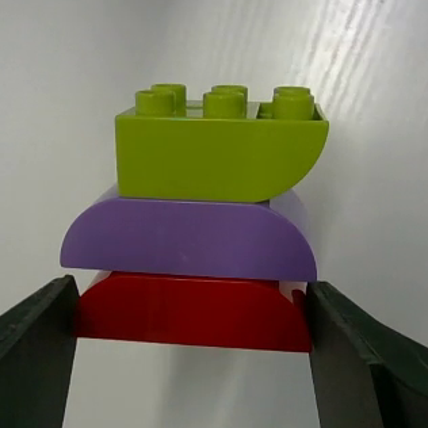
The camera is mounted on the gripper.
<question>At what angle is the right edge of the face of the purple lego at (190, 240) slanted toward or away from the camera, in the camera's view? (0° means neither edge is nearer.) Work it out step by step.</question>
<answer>Normal (right, down, forward): (-0.11, 0.31, -0.94)
Result: toward by 9 degrees</answer>
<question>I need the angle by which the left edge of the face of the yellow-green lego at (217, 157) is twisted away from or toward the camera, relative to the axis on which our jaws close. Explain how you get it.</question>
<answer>Normal (right, down, forward): (-0.12, 0.35, -0.93)
Line between the fingertips: (1.00, -0.01, 0.00)
Result: away by 7 degrees</answer>
